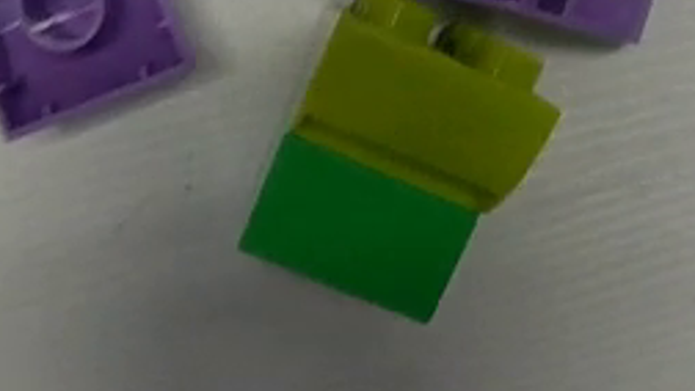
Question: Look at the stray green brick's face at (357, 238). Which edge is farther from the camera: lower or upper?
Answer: Lower

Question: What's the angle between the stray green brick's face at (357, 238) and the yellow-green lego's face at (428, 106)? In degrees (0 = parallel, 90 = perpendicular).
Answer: 21 degrees

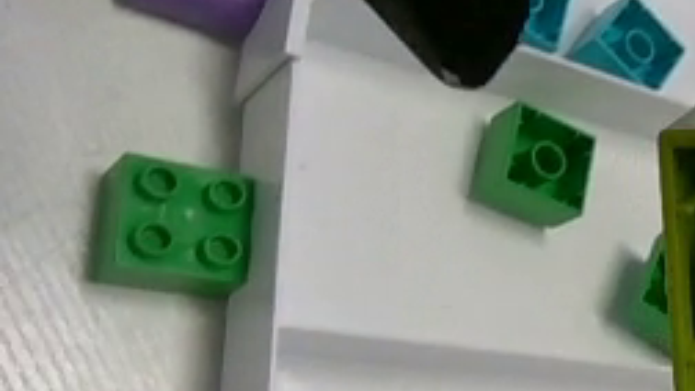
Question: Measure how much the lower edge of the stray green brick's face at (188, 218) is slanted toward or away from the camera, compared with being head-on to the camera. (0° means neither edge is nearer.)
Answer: Toward by 16 degrees

